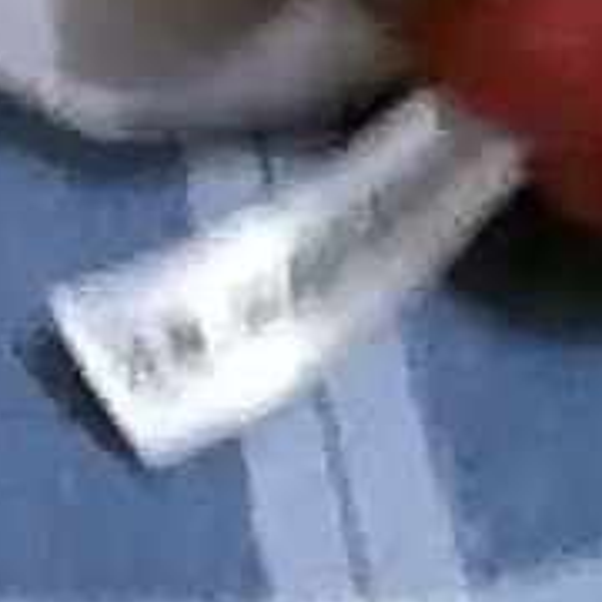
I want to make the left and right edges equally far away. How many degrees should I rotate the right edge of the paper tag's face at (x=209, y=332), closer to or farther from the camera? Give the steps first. Normal (right, down, forward): (0.22, -0.55, -0.81)
Result: Turn it closer to the camera by 13 deg
